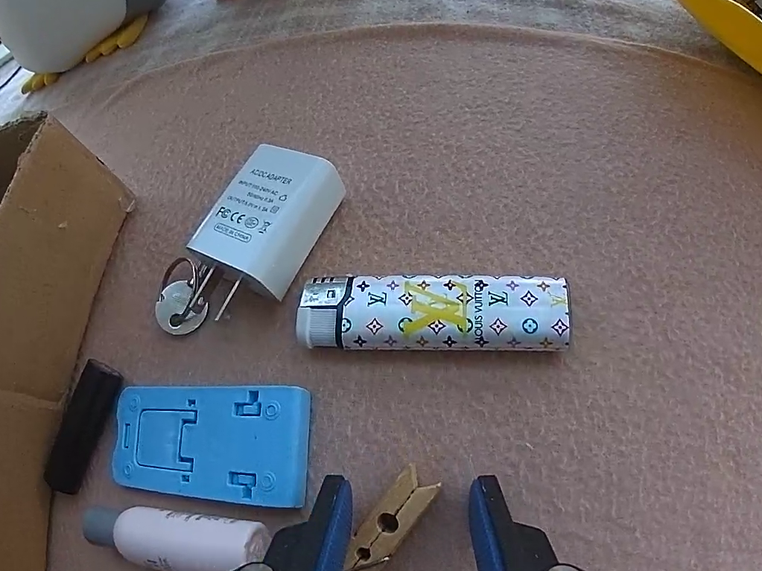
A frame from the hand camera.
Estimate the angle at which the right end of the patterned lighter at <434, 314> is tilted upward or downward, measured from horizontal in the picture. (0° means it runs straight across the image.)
1 deg down

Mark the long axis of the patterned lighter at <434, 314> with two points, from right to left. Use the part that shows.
<571, 317> and <296, 314>

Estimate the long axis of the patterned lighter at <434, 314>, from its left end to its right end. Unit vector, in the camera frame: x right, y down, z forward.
x=0.98, y=-0.01, z=-0.21

